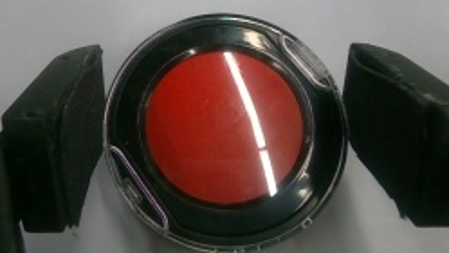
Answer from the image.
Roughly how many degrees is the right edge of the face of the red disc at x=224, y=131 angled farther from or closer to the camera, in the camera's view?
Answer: Farther by 2 degrees
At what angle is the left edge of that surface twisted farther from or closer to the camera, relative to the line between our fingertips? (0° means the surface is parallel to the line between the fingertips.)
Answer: Farther by 2 degrees
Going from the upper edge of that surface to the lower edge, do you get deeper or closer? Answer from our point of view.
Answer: Closer
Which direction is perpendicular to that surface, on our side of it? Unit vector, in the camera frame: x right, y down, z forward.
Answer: (0.04, -0.22, -0.97)
